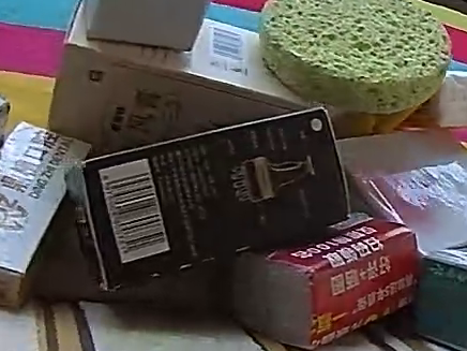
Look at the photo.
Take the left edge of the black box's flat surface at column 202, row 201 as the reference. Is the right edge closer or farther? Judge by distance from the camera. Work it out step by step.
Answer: Normal (right, down, forward): (0.38, -0.06, -0.92)
Result: farther
